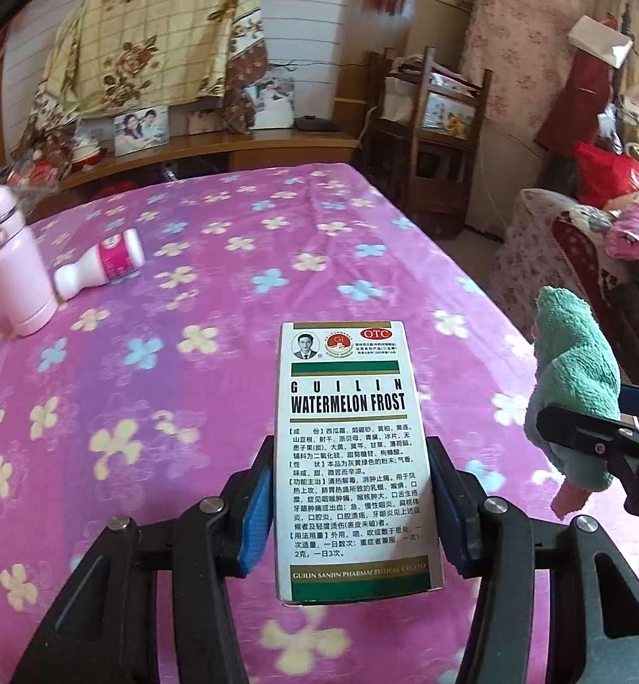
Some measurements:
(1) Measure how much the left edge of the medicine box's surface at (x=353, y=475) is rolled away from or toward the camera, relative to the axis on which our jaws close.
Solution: Toward by 4°
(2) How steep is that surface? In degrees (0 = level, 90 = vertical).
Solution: 9°
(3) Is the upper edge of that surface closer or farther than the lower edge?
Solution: Farther
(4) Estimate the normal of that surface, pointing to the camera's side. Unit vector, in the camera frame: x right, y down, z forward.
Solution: [0.01, -0.59, -0.81]
